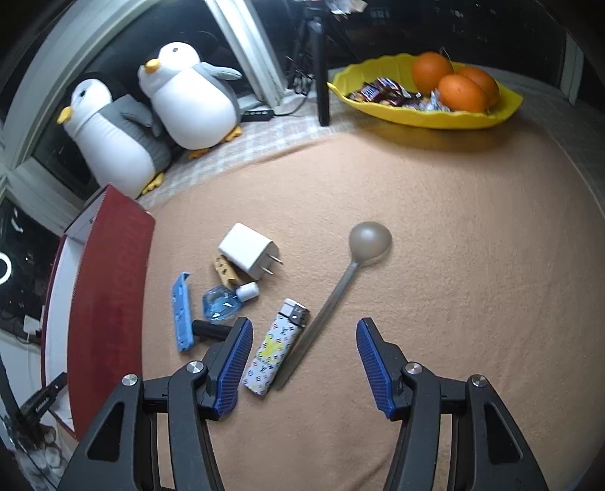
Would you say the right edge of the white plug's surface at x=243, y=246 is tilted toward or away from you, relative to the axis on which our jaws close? Toward
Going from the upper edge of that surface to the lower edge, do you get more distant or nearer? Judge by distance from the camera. Nearer
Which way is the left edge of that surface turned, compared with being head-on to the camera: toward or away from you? Away
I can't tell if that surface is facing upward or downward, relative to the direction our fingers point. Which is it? Up
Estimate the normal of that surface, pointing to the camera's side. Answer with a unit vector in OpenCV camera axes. x=-0.29, y=-0.46, z=-0.84
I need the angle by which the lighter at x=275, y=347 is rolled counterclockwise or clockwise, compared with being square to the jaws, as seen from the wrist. CW by 31 degrees
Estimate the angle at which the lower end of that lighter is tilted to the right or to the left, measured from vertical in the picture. Left by 29 degrees
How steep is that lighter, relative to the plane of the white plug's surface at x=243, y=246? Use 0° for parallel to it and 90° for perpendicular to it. 0 degrees
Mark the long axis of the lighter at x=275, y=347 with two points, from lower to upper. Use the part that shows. x=251, y=390 and x=299, y=303
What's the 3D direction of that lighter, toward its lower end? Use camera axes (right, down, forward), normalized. x=-0.47, y=0.83, z=-0.30
